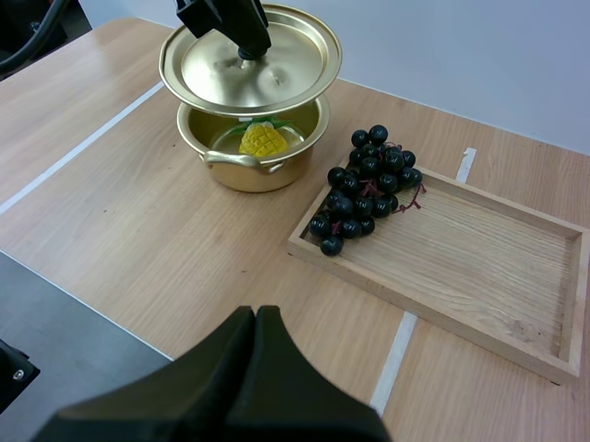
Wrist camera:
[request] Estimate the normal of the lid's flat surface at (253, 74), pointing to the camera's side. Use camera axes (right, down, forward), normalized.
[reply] (0.00, -0.51, -0.86)
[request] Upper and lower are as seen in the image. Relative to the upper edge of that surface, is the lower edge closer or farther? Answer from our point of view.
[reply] closer
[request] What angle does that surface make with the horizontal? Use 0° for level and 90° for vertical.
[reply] 5°
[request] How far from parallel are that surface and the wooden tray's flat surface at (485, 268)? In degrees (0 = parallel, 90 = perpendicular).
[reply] 5°
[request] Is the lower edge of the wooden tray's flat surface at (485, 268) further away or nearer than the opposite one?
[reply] nearer
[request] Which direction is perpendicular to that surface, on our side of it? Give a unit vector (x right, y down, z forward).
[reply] (-0.01, -0.58, -0.81)
